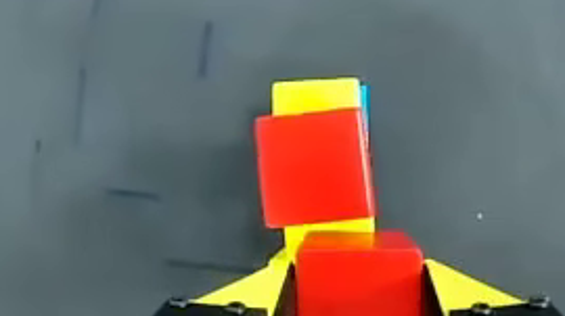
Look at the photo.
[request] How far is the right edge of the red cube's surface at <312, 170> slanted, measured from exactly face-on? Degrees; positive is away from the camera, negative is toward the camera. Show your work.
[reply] Normal (right, down, forward): [-0.16, -0.03, -0.99]
Result: -5
